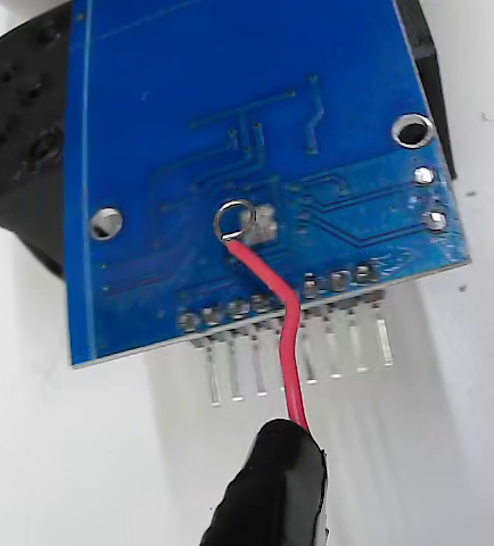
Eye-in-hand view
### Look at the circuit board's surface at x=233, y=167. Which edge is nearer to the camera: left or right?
Right.

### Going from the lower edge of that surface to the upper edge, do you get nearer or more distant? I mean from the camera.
More distant.

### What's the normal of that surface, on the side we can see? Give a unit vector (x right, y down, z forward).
(-0.31, -0.37, -0.88)

